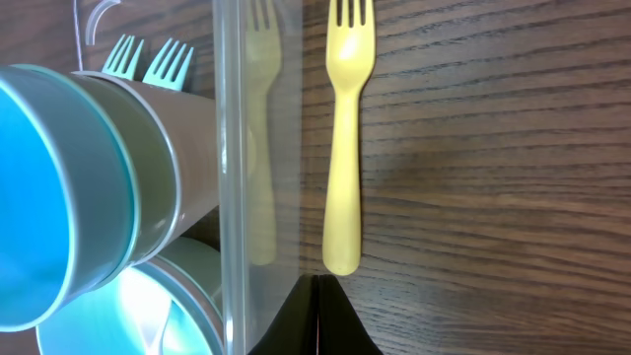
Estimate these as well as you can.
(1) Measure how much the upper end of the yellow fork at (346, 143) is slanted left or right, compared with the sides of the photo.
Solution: 2 degrees right
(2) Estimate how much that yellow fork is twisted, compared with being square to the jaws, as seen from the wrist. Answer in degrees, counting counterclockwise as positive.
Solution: -1
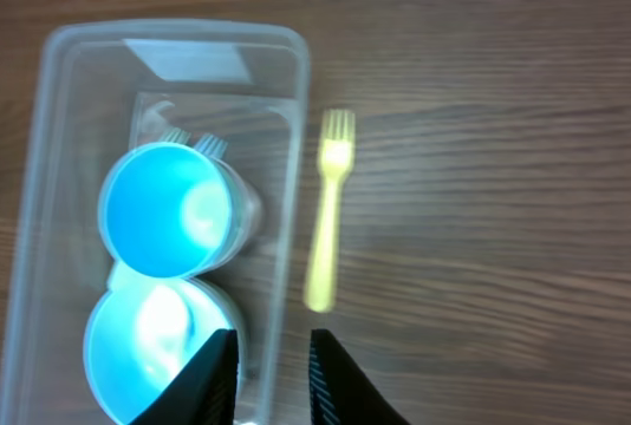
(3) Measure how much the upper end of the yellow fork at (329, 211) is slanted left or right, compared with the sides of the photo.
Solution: 7 degrees right
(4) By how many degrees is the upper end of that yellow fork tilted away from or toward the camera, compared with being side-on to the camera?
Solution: 1 degree away
